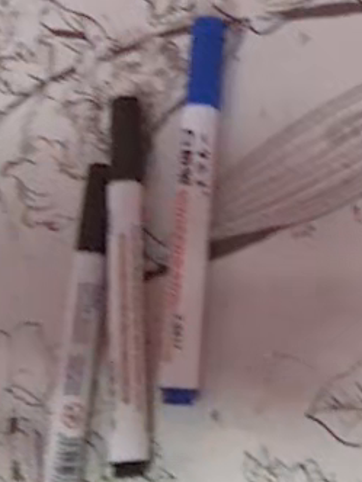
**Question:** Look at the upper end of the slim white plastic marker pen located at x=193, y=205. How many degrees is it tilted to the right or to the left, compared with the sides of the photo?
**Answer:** right by 4 deg

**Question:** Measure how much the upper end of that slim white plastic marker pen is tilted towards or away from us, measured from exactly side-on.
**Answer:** away by 9 deg

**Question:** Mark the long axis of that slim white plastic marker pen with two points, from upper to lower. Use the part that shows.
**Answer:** x=208, y=17 and x=178, y=404

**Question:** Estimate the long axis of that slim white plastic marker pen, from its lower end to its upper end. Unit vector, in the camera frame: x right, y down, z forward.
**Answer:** (0.07, -0.99, 0.12)

